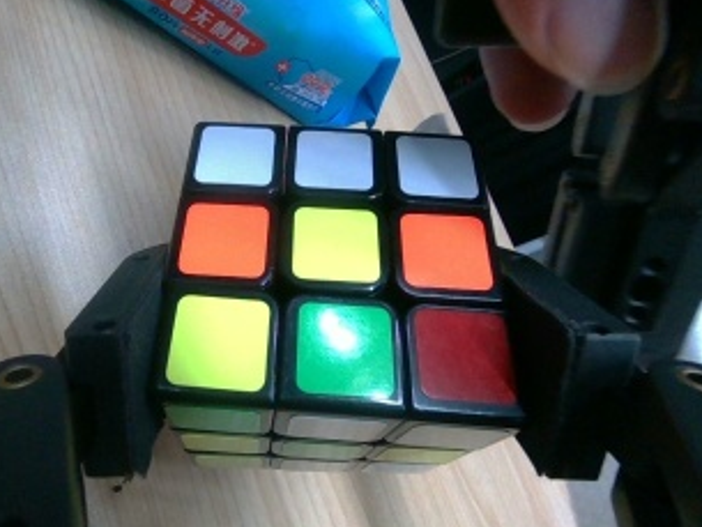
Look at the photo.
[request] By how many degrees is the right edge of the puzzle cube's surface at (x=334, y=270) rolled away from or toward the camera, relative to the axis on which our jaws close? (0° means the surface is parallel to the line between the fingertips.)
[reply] 0°
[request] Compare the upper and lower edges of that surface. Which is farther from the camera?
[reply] Upper
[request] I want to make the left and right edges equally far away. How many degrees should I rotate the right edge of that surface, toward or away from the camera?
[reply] Turn it toward the camera by 7°
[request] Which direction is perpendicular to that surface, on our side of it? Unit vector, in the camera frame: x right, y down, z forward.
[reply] (0.14, -0.47, -0.87)
